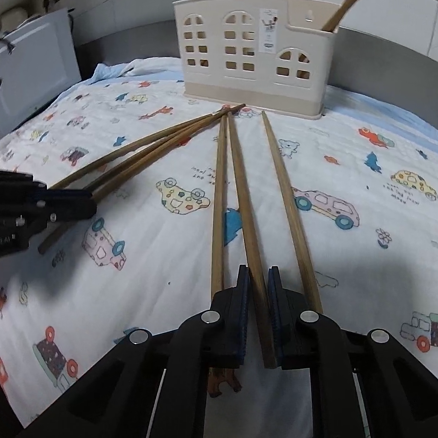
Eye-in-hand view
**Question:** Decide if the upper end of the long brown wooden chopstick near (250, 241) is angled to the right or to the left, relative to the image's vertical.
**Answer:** Left

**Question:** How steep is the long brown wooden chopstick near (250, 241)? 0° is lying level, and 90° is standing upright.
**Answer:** 0°

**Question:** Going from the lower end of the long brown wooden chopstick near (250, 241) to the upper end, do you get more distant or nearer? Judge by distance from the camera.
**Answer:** More distant

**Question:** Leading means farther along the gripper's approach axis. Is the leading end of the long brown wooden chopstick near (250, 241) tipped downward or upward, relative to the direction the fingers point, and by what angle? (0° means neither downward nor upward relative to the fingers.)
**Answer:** Up by 37°

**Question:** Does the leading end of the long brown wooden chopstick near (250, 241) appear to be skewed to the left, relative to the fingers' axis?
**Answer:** Yes

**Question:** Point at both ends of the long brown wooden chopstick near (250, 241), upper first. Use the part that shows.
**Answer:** (230, 113) and (272, 368)

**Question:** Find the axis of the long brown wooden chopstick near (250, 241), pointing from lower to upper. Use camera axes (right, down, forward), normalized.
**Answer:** (-0.05, -0.79, 0.62)

